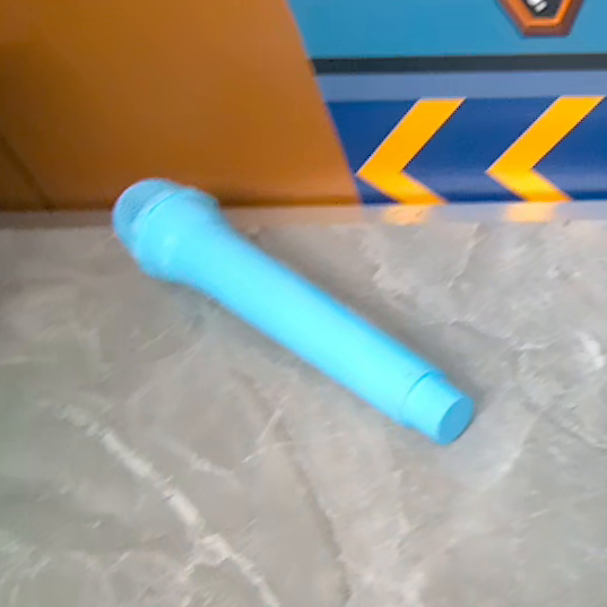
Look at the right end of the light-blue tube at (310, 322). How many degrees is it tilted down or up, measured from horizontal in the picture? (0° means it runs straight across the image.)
down by 34°
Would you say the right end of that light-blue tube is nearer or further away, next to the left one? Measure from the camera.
nearer
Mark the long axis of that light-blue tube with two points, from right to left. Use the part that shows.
(466, 427) and (121, 194)
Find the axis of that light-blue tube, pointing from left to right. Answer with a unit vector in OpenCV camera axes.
x=0.63, y=0.43, z=-0.65
